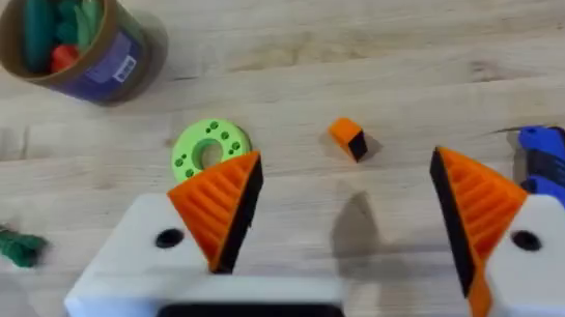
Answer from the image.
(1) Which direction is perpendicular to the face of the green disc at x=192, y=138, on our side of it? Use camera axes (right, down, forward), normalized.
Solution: x=-0.28, y=-0.20, z=-0.94
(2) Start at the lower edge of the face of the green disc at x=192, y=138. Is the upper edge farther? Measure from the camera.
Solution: yes
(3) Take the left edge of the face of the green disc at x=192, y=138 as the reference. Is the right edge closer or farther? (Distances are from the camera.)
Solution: closer
